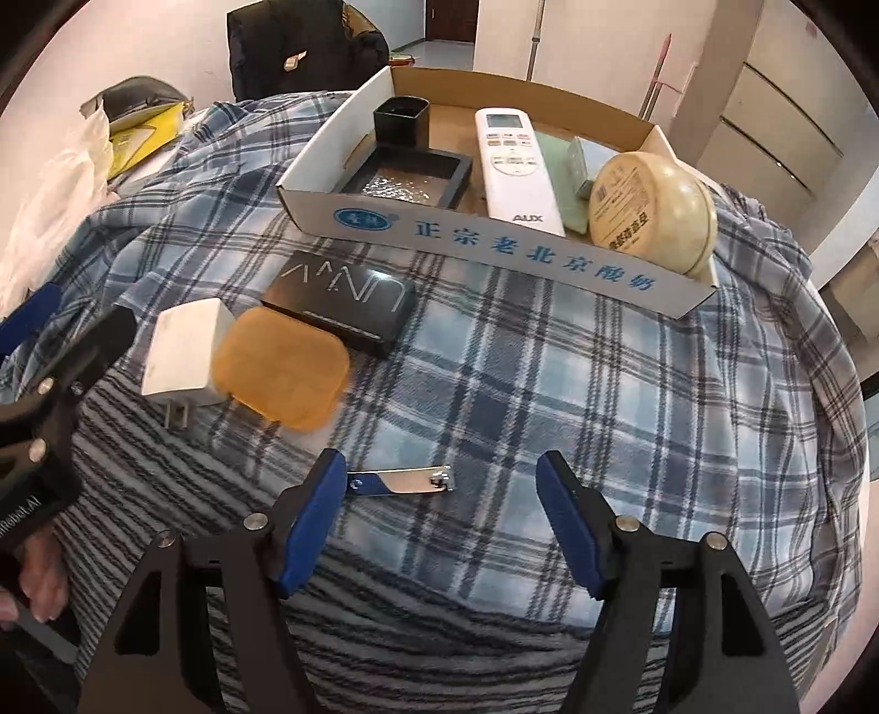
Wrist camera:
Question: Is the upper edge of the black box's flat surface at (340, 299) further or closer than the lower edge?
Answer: further

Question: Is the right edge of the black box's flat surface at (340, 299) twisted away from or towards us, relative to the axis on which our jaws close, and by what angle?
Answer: 1° away

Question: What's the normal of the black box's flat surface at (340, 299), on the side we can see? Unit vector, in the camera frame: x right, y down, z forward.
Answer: [0.03, -0.43, -0.90]

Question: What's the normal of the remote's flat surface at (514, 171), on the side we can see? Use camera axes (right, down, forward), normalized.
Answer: [-0.08, -0.30, -0.95]

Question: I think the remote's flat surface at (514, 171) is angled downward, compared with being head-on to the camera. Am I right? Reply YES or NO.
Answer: NO

